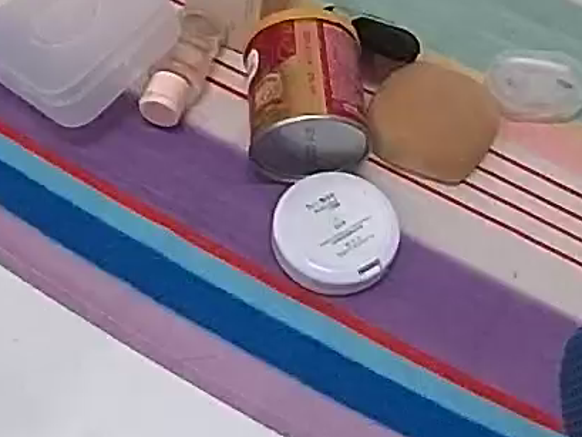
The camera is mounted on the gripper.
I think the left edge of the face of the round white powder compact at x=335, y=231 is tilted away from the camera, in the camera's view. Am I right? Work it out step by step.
Normal (right, down, forward): x=0.09, y=-0.47, z=-0.88
Result: no
